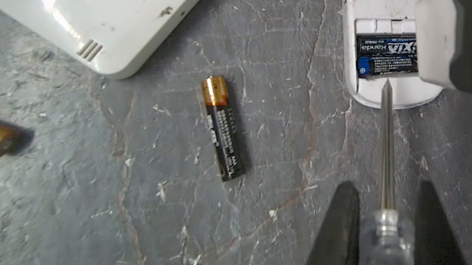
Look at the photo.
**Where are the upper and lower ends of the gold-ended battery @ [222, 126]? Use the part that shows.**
[211, 76] and [234, 178]

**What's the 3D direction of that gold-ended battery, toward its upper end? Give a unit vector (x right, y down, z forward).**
(-0.28, -0.96, 0.05)

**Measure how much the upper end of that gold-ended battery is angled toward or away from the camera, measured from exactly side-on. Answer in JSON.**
{"direction": "away", "degrees": 5}

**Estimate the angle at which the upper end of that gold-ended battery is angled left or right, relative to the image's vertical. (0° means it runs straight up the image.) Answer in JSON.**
{"direction": "left", "degrees": 12}

